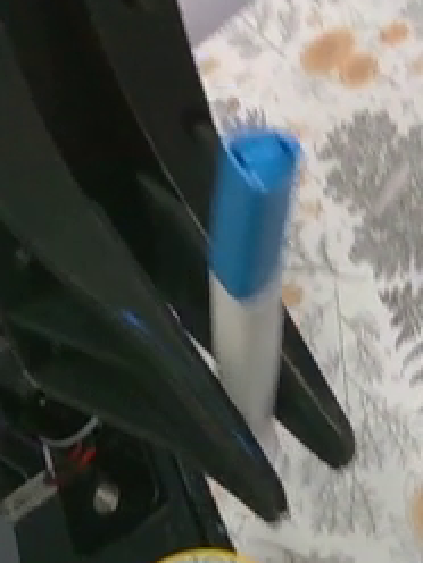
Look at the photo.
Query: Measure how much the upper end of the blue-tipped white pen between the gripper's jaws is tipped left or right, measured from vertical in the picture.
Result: 2 deg right
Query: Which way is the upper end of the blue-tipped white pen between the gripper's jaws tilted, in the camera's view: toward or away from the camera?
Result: Toward
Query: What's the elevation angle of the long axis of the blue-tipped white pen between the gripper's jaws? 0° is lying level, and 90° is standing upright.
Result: 59 deg
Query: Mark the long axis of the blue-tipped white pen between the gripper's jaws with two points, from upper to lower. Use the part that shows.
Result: column 253, row 130 and column 245, row 440
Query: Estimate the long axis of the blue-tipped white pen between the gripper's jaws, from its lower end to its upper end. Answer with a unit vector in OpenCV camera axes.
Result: (-0.02, -0.57, -0.82)
